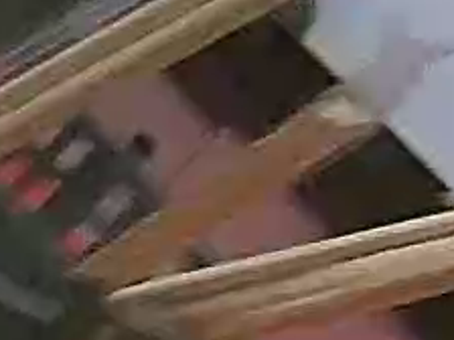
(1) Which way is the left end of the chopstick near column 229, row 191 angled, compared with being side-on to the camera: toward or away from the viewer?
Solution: away
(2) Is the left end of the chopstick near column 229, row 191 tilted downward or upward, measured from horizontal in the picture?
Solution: down
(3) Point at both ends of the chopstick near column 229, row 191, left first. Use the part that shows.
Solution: column 87, row 284 and column 368, row 98
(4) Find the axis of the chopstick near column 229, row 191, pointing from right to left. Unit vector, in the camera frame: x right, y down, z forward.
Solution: [-0.72, 0.48, 0.50]
